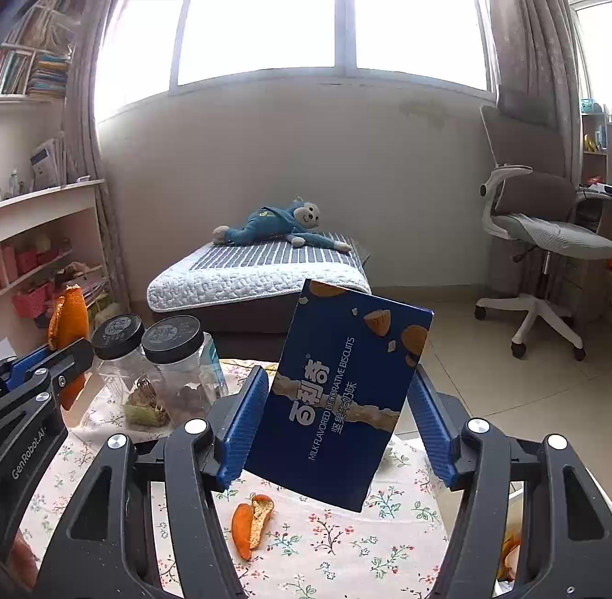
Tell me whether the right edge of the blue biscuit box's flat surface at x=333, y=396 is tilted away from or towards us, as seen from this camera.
towards us
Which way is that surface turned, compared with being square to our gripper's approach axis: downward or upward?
upward
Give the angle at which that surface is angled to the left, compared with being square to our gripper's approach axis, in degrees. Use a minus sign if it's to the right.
8
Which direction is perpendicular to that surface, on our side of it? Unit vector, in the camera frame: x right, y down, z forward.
x=-0.24, y=-0.23, z=-0.94
